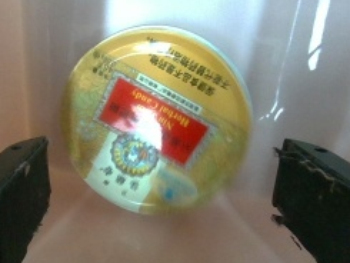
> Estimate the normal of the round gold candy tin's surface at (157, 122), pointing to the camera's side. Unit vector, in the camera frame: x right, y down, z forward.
(-0.02, 0.30, -0.95)
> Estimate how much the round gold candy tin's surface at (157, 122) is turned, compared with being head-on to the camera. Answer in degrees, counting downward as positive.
16
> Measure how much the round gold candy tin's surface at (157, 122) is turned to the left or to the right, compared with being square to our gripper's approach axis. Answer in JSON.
{"direction": "left", "degrees": 9}
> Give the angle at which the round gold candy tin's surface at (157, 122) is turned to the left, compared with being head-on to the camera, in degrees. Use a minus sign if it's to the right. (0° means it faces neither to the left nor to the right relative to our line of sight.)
4
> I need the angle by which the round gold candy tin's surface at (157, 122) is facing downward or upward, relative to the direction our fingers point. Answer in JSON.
{"direction": "down", "degrees": 2}
